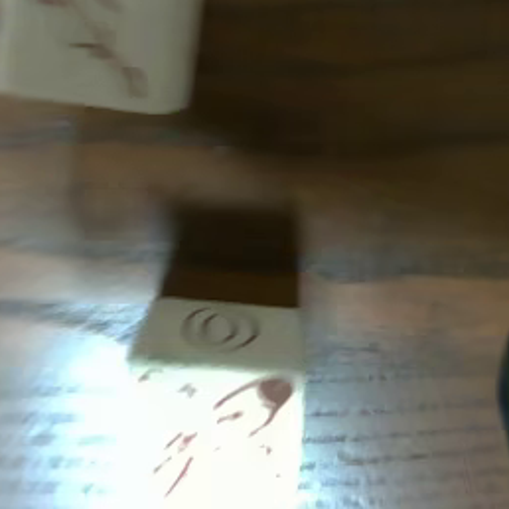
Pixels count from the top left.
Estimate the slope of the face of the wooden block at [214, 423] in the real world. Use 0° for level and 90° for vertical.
1°.
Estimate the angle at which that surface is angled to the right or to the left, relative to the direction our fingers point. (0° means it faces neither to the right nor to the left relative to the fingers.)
Left by 5°.
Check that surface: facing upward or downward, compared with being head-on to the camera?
Down.
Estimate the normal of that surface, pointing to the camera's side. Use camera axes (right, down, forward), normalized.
[-0.01, 0.29, -0.96]
